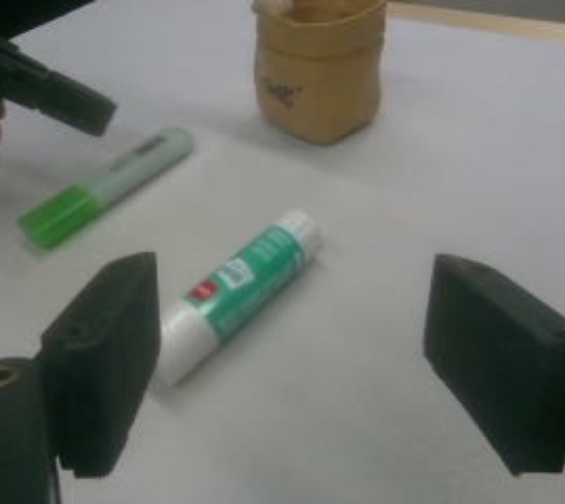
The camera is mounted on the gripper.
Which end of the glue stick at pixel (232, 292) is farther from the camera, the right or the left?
Right

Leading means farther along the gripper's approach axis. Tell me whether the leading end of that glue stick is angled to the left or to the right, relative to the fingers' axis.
Right

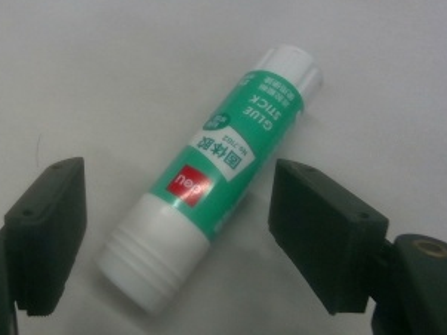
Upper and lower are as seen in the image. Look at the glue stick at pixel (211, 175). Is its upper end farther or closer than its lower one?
Farther

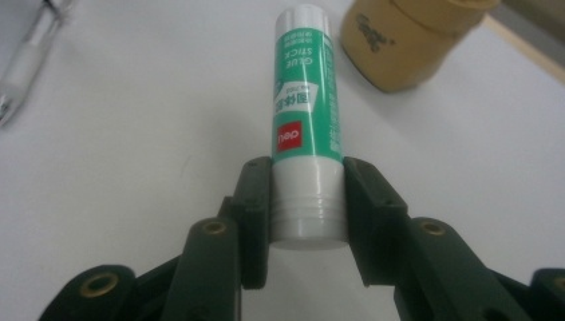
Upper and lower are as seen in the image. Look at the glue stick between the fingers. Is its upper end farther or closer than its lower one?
Farther

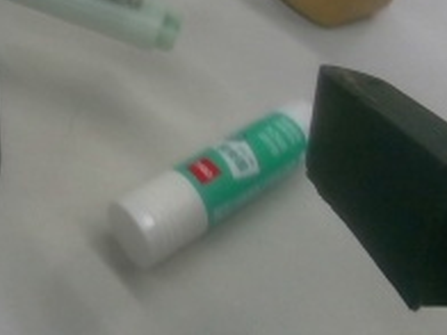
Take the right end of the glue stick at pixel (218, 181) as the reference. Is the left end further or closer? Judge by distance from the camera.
Closer

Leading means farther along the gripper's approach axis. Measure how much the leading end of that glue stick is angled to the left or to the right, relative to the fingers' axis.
56° right

